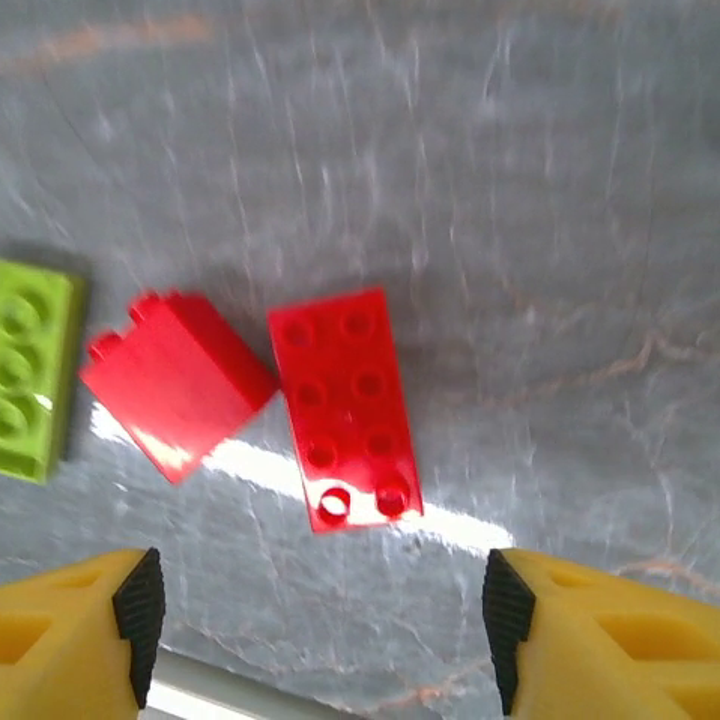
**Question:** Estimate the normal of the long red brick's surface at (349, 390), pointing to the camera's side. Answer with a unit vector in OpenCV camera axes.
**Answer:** [-0.03, 0.18, -0.98]

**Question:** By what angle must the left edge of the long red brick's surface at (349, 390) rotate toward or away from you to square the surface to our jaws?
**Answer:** Turn it 5 degrees toward me.

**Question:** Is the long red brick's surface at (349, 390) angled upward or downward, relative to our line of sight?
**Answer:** Down.

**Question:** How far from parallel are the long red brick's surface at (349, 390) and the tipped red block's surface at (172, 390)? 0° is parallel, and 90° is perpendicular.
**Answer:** 2 degrees.

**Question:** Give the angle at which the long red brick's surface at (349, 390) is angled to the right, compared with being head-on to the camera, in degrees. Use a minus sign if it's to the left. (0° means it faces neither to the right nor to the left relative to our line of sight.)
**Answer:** -3

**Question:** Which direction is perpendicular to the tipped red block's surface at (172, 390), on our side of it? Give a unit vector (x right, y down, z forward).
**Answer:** [-0.06, 0.15, -0.99]

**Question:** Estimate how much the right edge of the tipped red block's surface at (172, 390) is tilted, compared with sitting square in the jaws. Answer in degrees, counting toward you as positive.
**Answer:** 7

